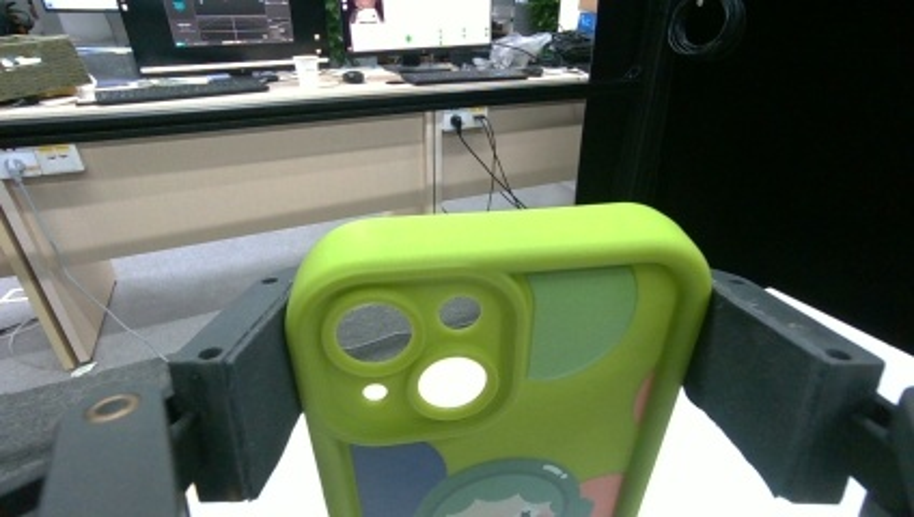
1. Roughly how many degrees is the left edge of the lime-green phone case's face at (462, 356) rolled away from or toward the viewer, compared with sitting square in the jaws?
7° toward
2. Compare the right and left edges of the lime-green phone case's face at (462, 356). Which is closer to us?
left
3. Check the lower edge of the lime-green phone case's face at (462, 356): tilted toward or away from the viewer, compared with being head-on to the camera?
away
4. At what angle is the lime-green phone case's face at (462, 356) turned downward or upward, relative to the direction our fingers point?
7° down
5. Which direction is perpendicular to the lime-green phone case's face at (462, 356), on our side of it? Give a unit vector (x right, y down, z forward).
(0.13, 0.41, -0.90)
